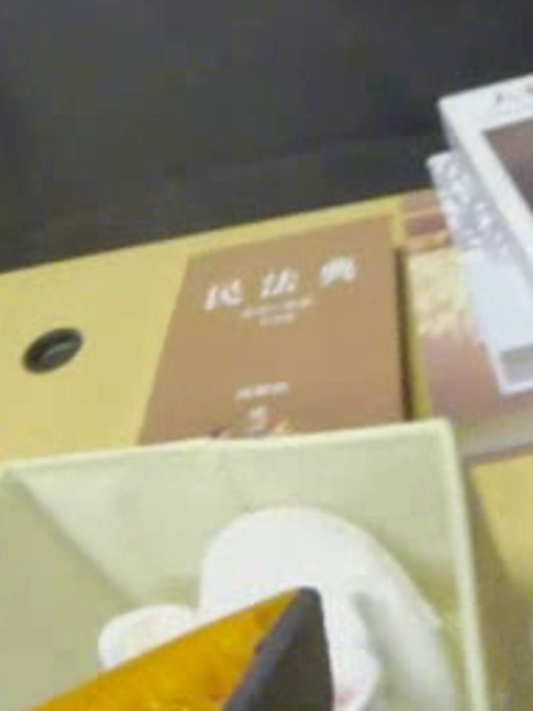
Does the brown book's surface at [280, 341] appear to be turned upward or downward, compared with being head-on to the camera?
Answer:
up
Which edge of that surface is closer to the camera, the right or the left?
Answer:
right
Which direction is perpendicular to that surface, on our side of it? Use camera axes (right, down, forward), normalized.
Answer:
[-0.32, -0.73, -0.60]
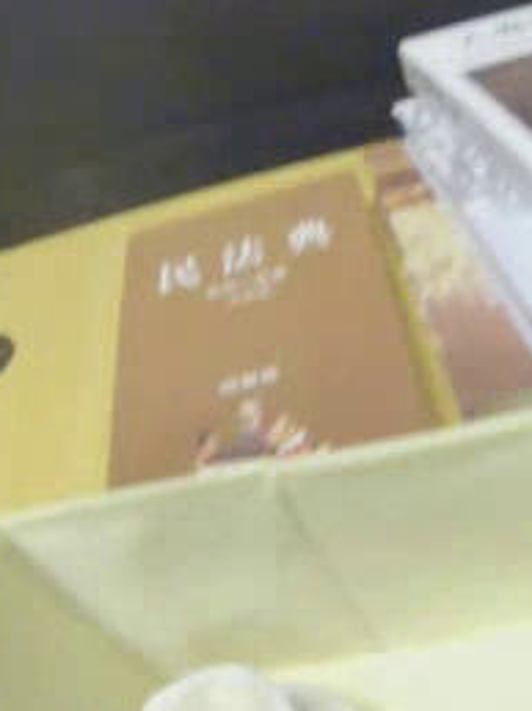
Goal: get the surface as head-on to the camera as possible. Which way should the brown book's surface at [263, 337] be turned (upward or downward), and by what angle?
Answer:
turn it 48° down
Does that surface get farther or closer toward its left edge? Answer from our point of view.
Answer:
farther
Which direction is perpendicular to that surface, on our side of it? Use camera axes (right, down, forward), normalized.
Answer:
[-0.29, -0.70, -0.65]
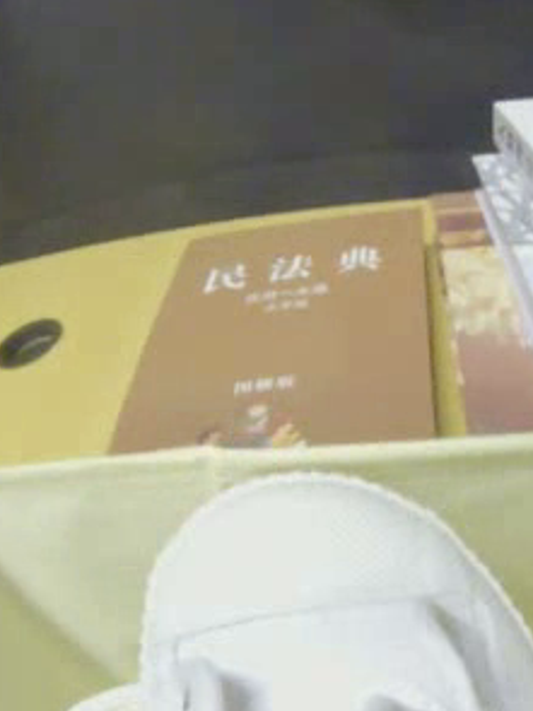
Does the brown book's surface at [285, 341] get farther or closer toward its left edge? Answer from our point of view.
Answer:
farther
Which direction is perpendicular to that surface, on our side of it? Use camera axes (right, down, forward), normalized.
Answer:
[-0.22, -0.78, -0.59]
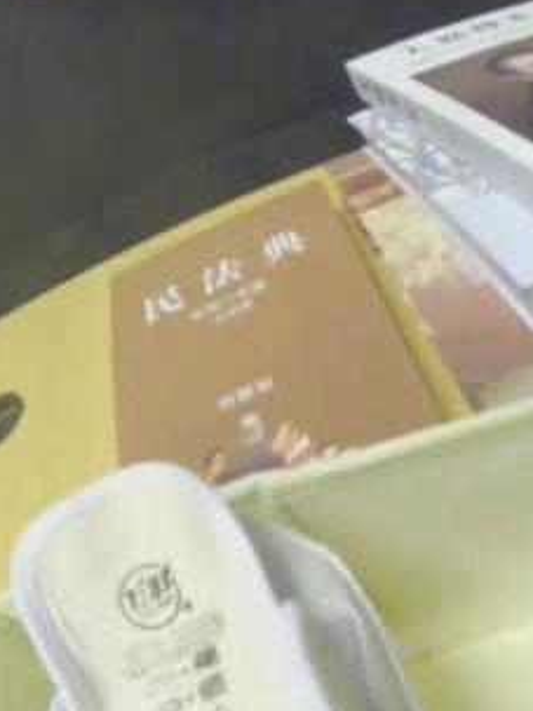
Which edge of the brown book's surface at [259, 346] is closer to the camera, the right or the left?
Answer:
right
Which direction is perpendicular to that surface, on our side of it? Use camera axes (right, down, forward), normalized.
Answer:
[-0.41, -0.66, -0.64]
